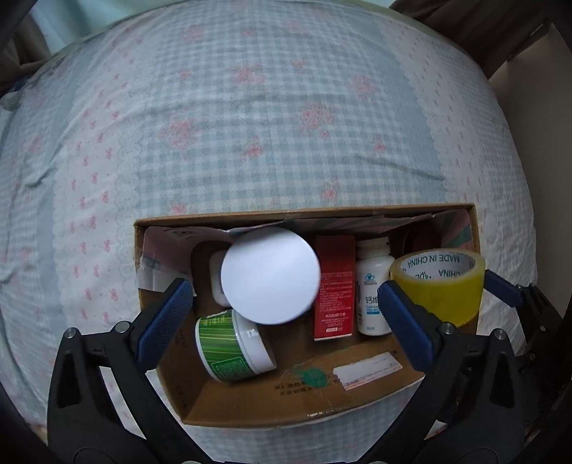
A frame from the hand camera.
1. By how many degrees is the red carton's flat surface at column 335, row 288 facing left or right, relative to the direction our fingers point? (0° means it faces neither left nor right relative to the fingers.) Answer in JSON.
{"direction": "right", "degrees": 9}
